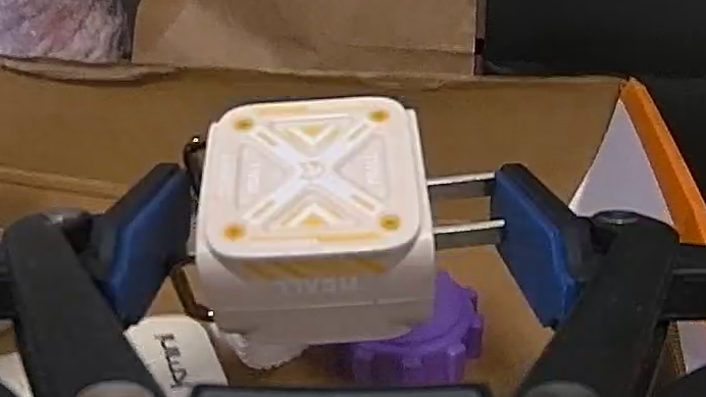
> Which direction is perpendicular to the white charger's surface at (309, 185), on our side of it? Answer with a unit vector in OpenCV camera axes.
(-0.04, -0.64, -0.77)
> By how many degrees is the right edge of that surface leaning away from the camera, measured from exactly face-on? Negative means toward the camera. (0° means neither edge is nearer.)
-6
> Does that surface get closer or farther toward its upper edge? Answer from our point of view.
farther
